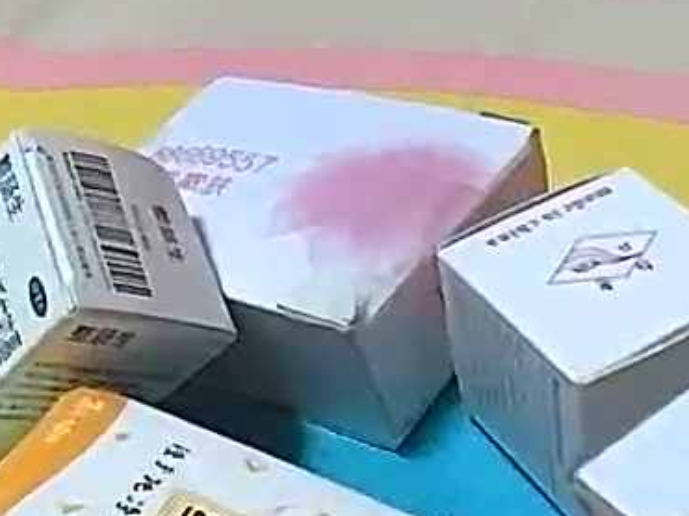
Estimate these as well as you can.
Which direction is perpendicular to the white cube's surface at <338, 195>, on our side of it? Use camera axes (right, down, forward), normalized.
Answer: (-0.23, -0.74, -0.64)
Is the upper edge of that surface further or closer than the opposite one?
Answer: further
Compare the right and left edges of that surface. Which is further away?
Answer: the left edge
